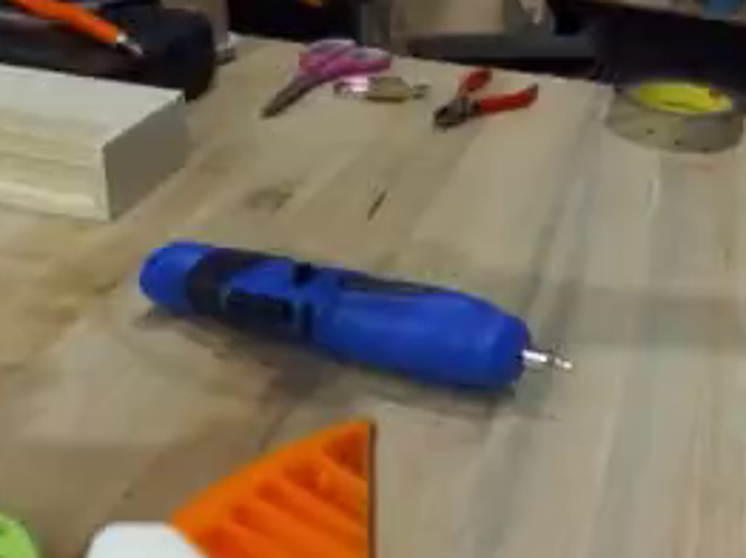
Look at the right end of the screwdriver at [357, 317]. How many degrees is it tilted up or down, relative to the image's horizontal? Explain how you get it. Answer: Ends: right [569, 370]; left [143, 264]
Result: 14 degrees down
